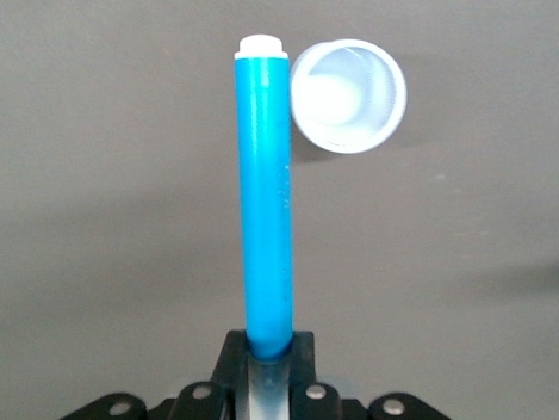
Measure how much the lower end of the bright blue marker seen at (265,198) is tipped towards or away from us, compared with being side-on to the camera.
Away from us by 14 degrees.
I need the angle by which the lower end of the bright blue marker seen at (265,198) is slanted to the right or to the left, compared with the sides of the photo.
To the right by 1 degree.
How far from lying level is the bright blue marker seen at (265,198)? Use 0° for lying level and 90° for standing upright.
5 degrees.
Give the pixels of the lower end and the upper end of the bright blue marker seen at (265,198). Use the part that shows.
(270,359) and (261,35)
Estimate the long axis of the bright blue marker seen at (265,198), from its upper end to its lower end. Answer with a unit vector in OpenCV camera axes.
x=0.02, y=0.97, z=0.24
